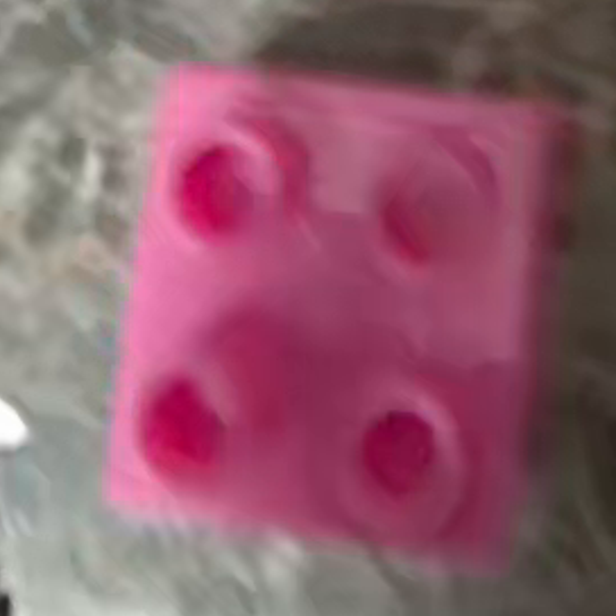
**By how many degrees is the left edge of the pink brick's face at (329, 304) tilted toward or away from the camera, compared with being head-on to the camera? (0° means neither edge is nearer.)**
away by 12°

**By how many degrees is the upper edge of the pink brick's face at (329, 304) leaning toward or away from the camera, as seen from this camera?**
toward by 6°

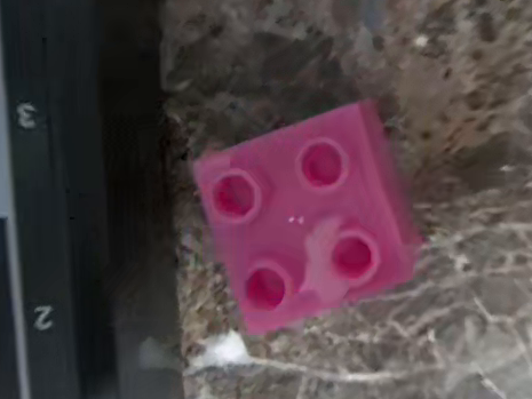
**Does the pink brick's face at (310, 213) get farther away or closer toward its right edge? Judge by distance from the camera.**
closer

